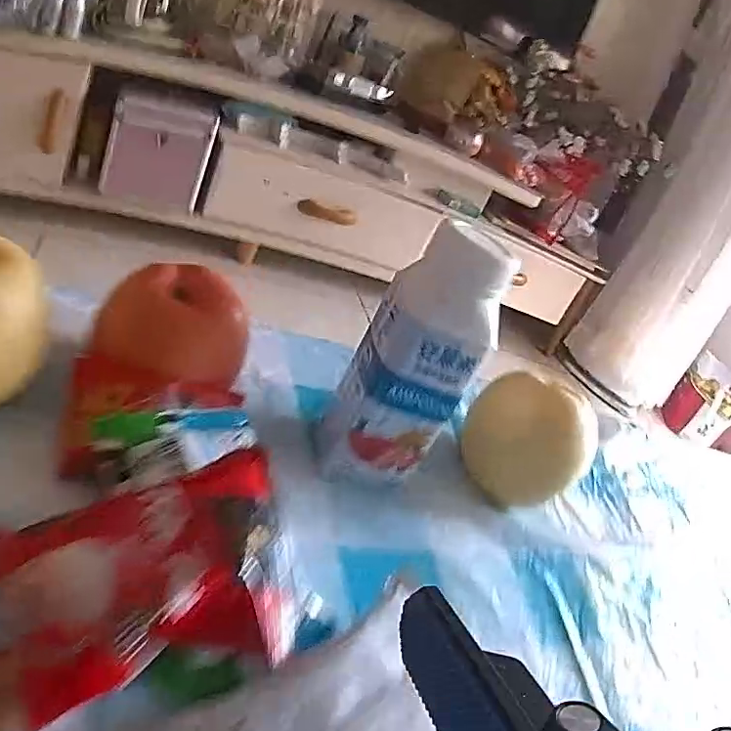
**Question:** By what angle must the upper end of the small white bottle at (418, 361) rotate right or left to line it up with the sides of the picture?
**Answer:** Turn it left by 27 deg

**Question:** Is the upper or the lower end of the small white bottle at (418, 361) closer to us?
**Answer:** Upper

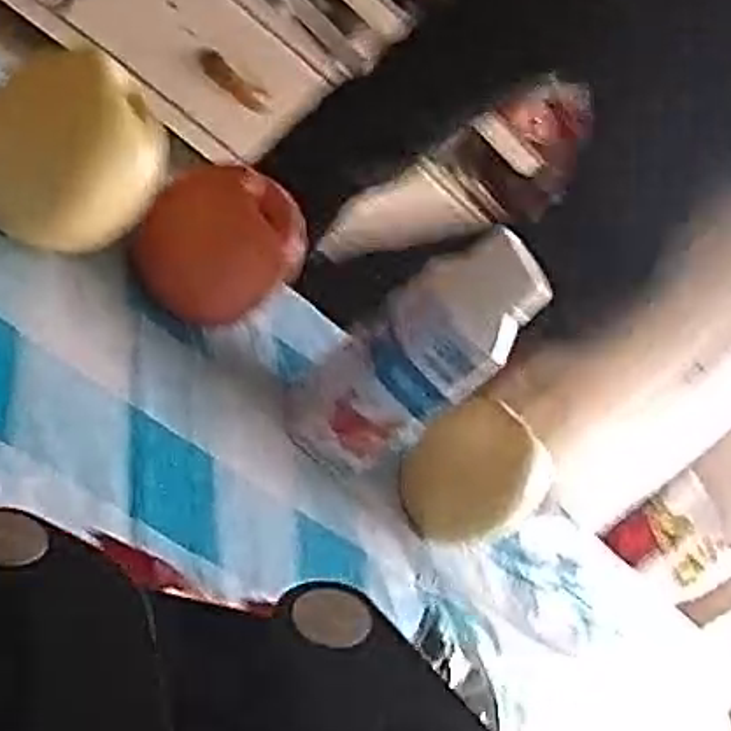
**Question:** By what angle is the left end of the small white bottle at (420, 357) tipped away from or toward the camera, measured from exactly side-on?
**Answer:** Away by 12 deg

